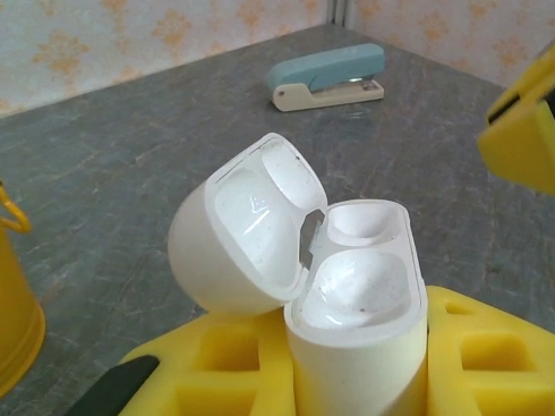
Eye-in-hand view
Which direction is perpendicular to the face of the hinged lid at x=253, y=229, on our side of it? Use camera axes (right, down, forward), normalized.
(0.72, -0.58, -0.37)
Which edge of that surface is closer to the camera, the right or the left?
Left.
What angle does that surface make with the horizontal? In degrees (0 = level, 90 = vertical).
46 deg.
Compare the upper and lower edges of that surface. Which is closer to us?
Lower.
